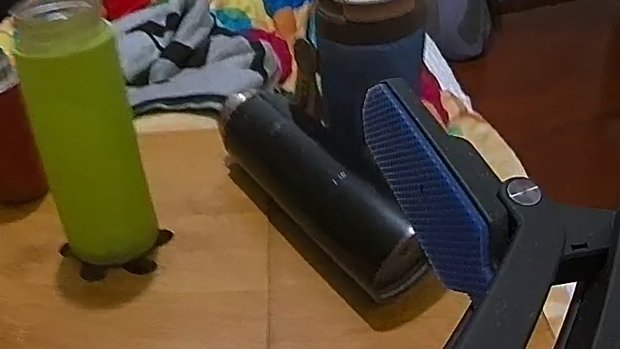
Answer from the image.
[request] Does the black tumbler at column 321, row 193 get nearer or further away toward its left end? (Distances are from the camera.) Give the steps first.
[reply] Ends: left column 225, row 102; right column 418, row 279
Axis, right to left (right, down, forward): (-0.55, -0.51, 0.66)
Result: Further away
